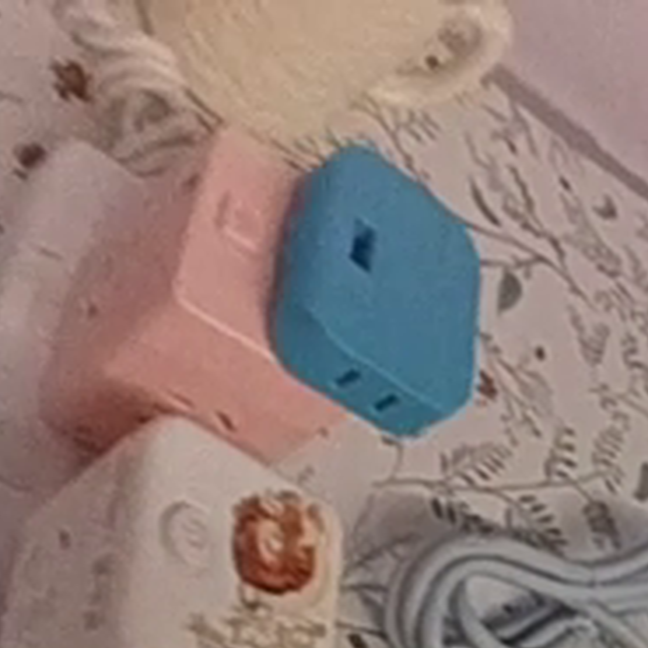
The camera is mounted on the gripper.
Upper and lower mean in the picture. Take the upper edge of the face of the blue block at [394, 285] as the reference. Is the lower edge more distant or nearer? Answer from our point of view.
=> Nearer.
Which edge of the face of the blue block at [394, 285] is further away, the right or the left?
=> The right edge.
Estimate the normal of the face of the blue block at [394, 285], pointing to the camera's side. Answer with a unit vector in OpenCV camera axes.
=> x=0.64, y=-0.42, z=-0.64
